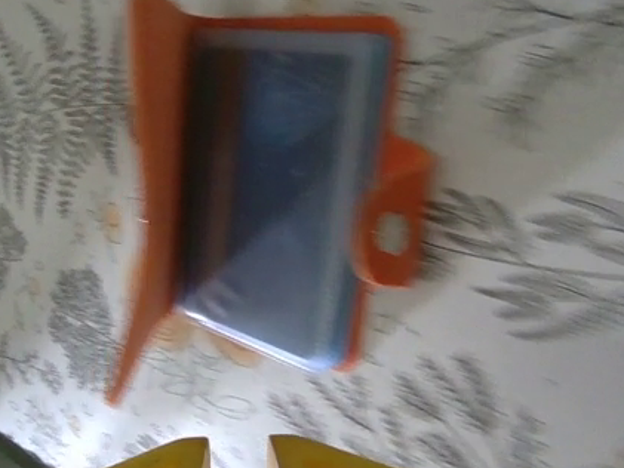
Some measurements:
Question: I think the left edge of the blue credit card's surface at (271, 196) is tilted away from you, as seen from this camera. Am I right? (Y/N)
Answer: Y

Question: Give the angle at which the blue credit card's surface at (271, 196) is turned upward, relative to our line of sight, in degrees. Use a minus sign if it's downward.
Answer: -7

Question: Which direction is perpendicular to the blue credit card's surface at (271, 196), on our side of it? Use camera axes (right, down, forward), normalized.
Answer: [-0.51, 0.14, -0.85]

